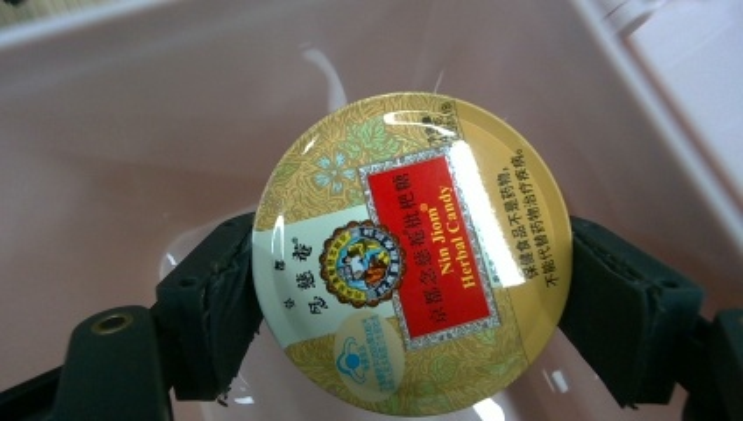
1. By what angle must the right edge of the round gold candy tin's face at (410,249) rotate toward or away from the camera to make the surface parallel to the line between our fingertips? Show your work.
Normal (right, down, forward): (0.04, -0.07, -1.00)
Line between the fingertips: (1.00, 0.01, 0.01)
Result: turn it 2° toward the camera
